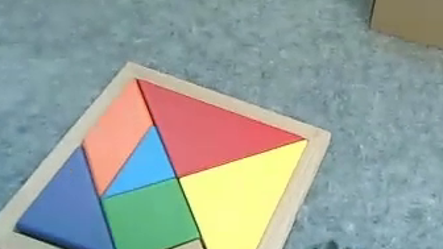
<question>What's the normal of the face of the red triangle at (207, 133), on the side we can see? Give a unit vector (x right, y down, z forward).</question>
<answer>(-0.01, -0.63, -0.78)</answer>
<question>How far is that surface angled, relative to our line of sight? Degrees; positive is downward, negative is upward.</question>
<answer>-38</answer>
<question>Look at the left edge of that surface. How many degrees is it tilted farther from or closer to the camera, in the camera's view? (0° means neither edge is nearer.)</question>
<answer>farther from the camera by 2 degrees</answer>
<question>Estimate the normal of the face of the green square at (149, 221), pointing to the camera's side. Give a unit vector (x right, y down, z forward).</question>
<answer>(-0.02, -0.61, -0.79)</answer>
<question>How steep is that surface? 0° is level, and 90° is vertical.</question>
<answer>1 degree</answer>
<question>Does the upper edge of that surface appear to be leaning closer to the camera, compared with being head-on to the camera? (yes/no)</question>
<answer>no</answer>
